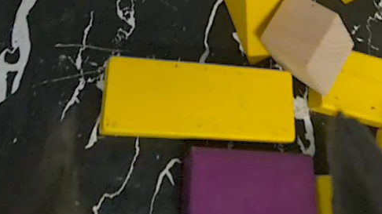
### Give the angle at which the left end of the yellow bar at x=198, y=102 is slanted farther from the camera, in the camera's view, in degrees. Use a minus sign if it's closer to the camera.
-15

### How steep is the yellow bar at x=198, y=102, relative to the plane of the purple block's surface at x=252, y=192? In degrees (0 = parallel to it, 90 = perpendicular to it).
0 deg.

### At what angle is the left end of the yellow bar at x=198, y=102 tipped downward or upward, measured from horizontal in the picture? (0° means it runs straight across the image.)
Up by 6 deg.

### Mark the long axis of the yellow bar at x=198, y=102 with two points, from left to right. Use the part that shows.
x=103, y=91 and x=295, y=113

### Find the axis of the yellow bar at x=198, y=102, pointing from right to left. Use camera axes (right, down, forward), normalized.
[-0.96, -0.10, -0.24]

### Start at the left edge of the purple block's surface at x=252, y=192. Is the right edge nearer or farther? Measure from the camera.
Farther.

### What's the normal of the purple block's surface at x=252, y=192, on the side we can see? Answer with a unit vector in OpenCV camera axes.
[0.25, -0.11, -0.96]

